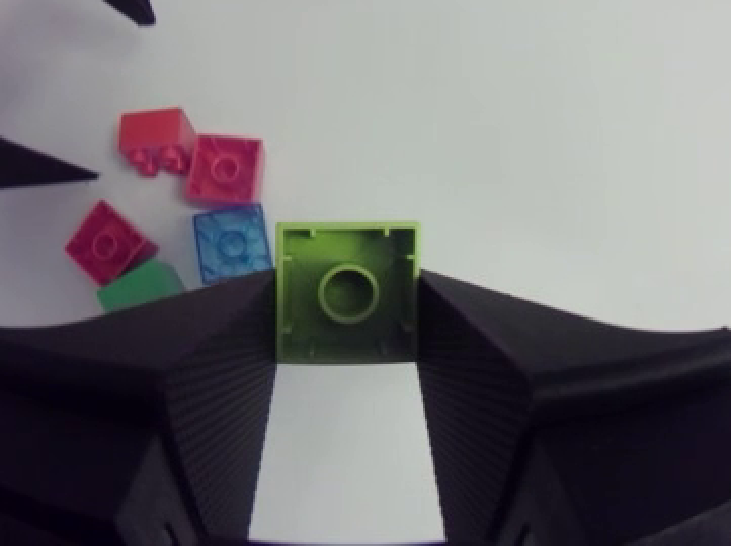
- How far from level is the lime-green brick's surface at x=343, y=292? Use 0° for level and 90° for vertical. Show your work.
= Normal (right, down, forward): x=0.07, y=0.04, z=-1.00
Up: x=0.10, y=-0.13, z=-0.99
Result: 10°
